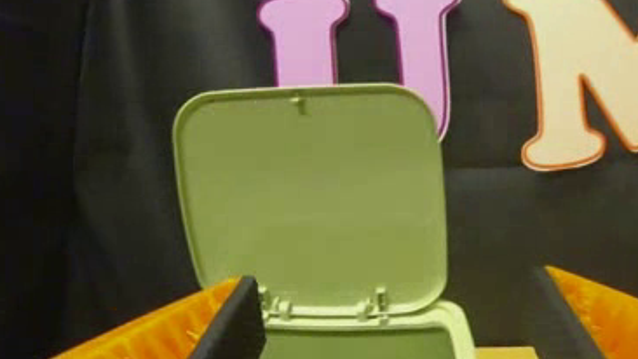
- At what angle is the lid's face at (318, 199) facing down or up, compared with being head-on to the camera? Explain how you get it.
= Normal (right, down, forward): (-0.14, 0.28, -0.95)
Result: down by 19 degrees
